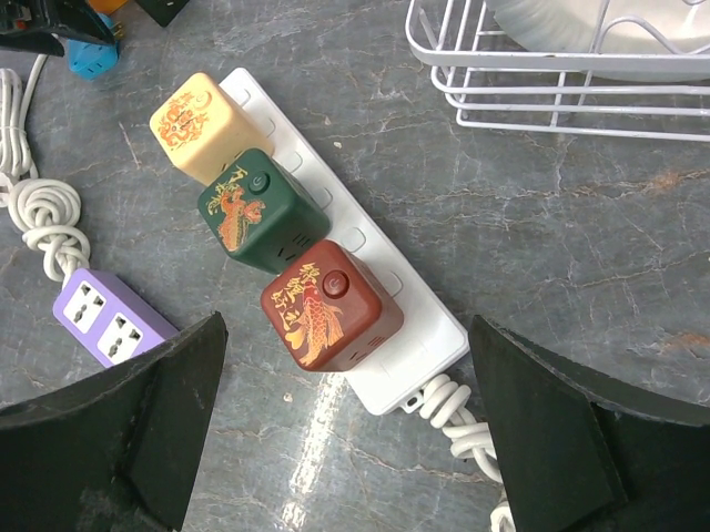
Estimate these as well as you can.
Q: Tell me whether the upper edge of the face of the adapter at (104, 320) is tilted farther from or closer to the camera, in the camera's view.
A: Farther
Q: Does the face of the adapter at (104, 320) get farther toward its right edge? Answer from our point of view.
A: No
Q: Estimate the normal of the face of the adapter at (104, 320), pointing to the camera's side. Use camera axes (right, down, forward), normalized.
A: x=-0.28, y=-0.20, z=-0.94
